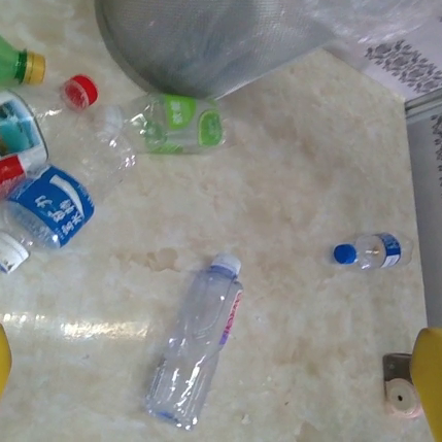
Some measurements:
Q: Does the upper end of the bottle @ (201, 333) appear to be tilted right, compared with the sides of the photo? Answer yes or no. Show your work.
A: Ends: upper (232, 255); lower (166, 420)
Result: Yes.
